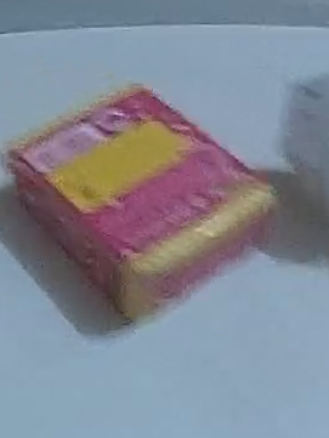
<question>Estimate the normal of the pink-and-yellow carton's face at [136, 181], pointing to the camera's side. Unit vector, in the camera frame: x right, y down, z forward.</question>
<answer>[0.03, -0.66, -0.75]</answer>
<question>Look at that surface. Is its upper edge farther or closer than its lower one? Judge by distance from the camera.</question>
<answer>farther</answer>
